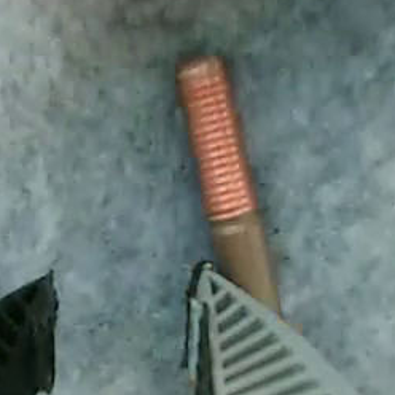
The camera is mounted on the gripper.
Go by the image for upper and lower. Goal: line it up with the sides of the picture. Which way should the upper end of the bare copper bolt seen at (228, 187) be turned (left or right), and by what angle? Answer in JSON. {"turn": "right", "degrees": 13}
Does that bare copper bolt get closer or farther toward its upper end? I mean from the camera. Closer.
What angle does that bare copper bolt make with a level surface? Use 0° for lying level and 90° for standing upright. 0 degrees.
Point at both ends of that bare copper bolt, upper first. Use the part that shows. (197, 58) and (259, 319)
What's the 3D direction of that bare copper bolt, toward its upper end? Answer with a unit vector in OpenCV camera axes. x=-0.23, y=-0.95, z=-0.20
